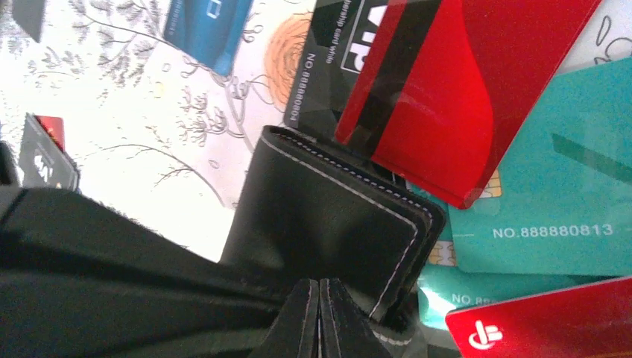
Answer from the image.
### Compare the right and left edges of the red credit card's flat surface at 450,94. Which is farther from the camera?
Left

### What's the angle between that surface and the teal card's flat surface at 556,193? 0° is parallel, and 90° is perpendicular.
1 degree

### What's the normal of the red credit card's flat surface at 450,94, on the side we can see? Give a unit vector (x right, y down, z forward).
x=-0.51, y=0.07, z=-0.85

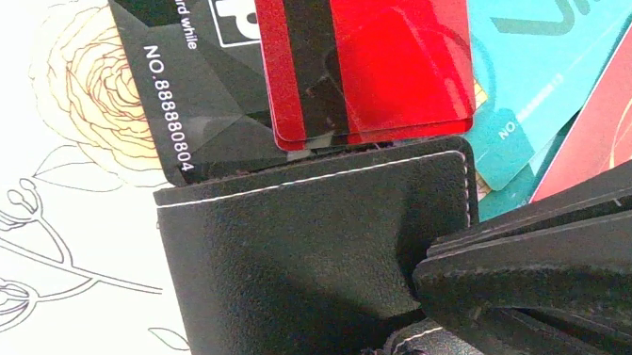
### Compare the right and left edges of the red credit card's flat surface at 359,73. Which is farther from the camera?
Right

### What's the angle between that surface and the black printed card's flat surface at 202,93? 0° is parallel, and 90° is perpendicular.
1 degree

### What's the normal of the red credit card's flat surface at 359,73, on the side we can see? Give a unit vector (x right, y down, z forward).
x=0.18, y=0.04, z=-0.98

